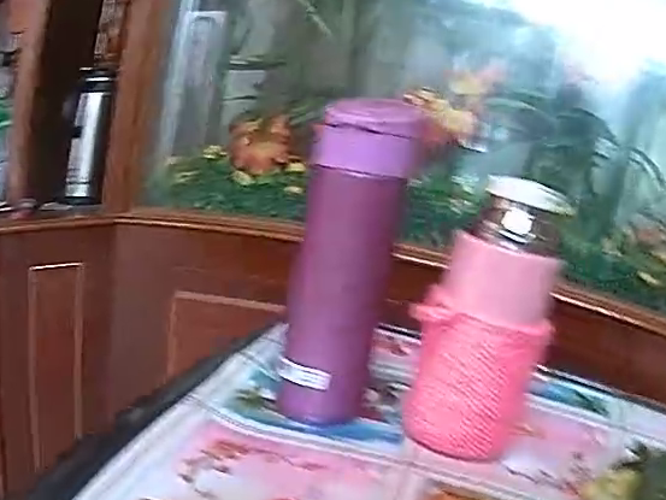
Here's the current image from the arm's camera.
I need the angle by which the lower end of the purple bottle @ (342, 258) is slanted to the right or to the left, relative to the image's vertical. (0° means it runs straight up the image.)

10° to the left.

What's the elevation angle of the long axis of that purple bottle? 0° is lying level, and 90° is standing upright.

88°.

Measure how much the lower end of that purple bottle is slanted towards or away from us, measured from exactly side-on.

11° away from us.

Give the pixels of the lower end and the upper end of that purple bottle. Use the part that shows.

(317, 423) and (373, 96)

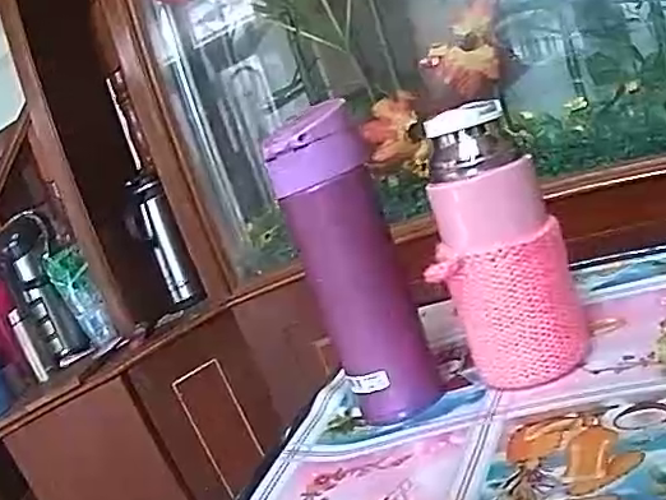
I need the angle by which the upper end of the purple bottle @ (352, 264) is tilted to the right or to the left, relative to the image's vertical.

19° to the left.

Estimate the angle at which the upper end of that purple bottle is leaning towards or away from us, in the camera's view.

9° towards us.

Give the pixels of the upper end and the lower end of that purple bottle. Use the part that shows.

(301, 110) and (409, 419)

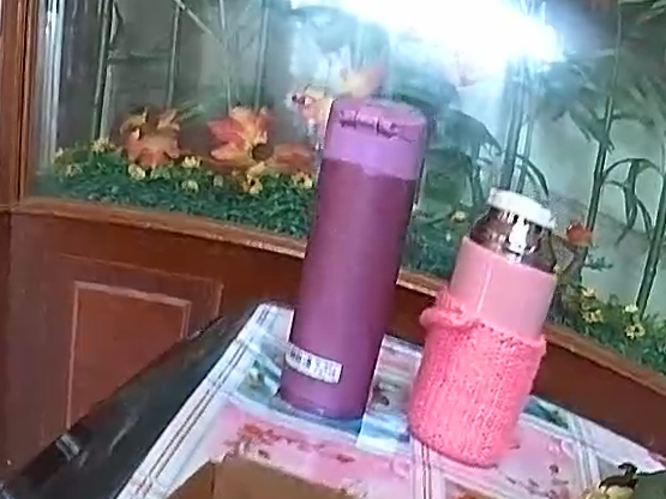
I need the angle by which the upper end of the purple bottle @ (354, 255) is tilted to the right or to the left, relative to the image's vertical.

11° to the right.

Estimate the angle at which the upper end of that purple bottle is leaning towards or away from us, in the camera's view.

7° towards us.

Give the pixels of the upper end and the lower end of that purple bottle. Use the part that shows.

(382, 98) and (319, 415)

